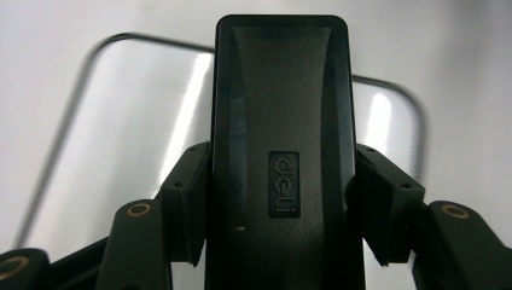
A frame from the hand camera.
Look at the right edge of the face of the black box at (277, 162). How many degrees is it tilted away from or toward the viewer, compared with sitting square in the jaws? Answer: 1° away.
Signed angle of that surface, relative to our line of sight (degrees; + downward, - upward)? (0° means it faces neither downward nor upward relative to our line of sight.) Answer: -8
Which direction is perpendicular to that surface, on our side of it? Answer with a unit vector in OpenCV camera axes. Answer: x=0.01, y=-0.20, z=-0.98
